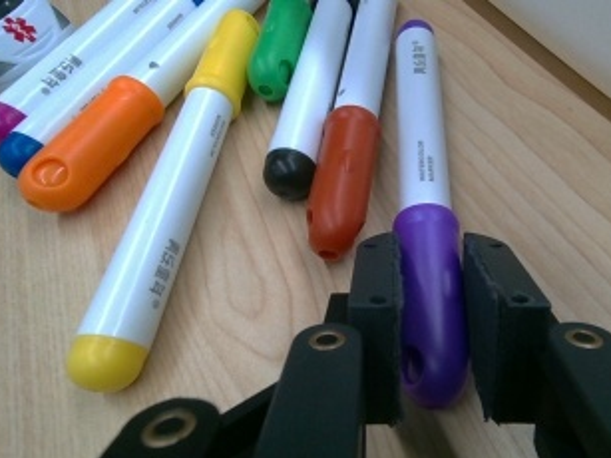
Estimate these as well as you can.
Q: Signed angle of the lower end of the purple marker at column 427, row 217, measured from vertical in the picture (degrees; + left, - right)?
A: -4
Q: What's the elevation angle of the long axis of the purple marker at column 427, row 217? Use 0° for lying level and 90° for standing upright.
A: 2°.
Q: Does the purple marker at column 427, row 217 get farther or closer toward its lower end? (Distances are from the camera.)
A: Closer.
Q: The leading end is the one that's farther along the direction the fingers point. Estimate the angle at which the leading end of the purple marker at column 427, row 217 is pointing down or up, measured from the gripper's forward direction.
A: 42° up.
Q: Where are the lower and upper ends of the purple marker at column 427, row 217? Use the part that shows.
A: column 439, row 407 and column 413, row 20
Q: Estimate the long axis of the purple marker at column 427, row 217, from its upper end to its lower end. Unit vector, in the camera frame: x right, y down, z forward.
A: x=-0.09, y=0.85, z=-0.52
